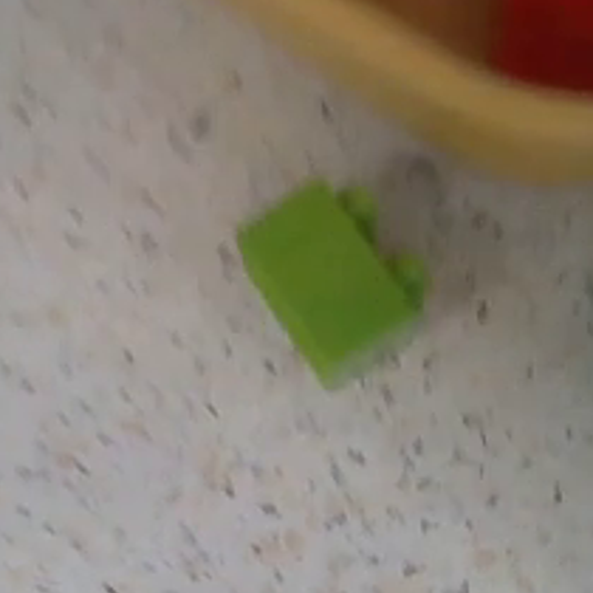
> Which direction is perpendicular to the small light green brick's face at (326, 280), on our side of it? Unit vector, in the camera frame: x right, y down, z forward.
(-0.06, -0.18, -0.98)
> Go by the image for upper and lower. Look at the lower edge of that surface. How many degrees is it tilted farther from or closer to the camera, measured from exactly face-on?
closer by 11°
